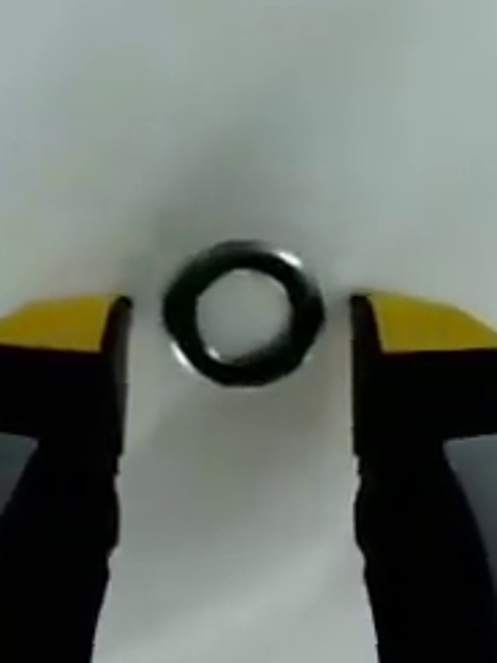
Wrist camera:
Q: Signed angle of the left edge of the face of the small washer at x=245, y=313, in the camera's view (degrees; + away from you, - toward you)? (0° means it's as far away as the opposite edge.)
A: -1
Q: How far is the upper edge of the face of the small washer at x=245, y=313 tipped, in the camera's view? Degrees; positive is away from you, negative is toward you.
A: -12
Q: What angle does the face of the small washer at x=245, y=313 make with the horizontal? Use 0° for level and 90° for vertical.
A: 1°.
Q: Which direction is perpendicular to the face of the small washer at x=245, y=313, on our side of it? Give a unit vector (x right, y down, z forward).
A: [0.03, 0.24, -0.97]
